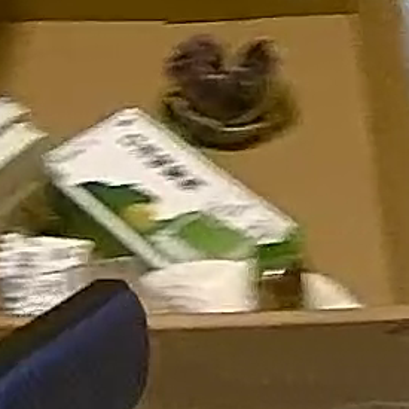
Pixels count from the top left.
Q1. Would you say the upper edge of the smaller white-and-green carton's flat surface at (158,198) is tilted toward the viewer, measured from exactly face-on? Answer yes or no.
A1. no

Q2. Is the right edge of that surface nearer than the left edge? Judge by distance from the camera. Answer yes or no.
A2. yes

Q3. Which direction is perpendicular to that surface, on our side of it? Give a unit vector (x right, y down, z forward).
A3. (-0.08, -0.71, -0.70)

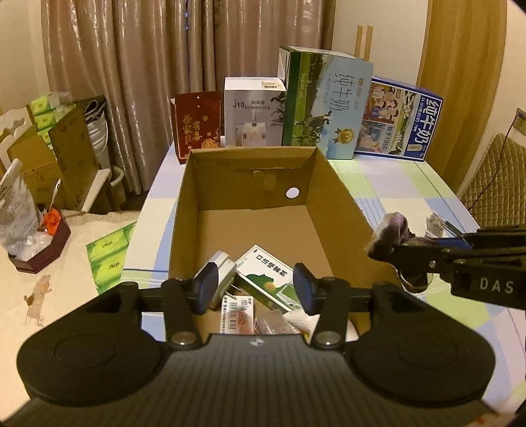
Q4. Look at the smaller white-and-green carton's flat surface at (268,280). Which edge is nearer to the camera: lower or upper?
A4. lower

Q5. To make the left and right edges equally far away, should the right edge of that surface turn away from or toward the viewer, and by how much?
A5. turn it 6 deg toward the viewer

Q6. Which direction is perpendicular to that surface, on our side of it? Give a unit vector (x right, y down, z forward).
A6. (0.07, -0.73, -0.68)

